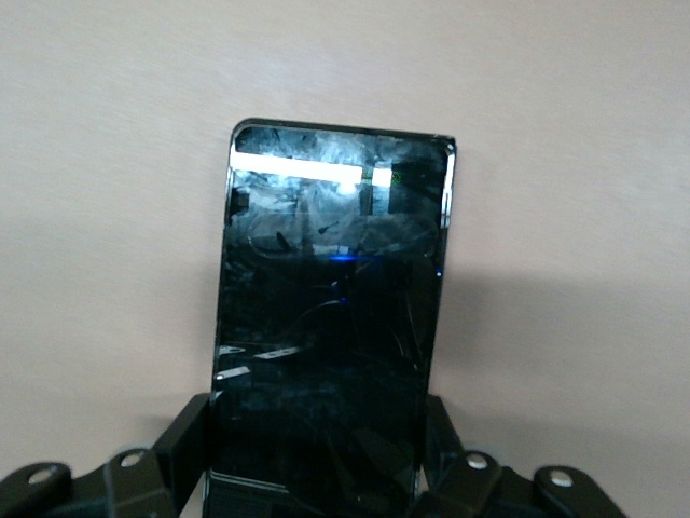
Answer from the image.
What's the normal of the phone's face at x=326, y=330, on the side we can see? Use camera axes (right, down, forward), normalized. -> x=-0.07, y=0.06, z=-1.00
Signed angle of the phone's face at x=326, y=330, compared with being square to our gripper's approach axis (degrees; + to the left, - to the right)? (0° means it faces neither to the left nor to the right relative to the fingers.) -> 4
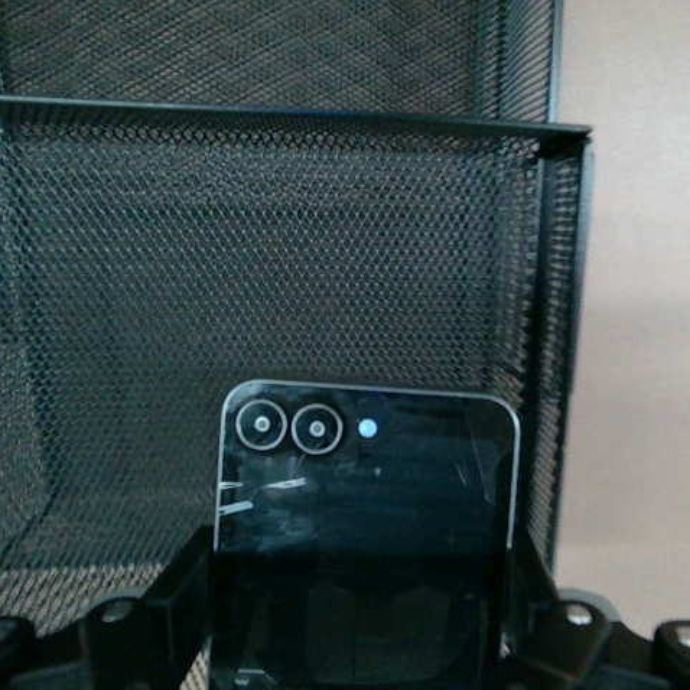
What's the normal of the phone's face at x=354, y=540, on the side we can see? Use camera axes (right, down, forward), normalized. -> x=-0.09, y=-0.01, z=-1.00
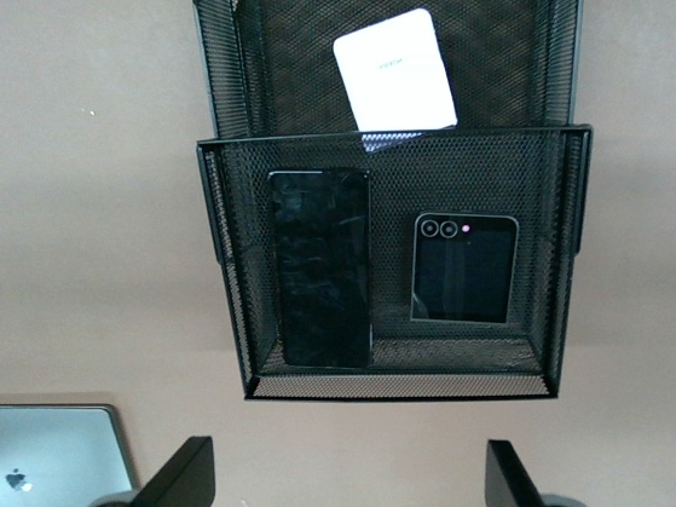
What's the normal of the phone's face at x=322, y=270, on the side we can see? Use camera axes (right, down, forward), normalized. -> x=-0.17, y=0.32, z=-0.93
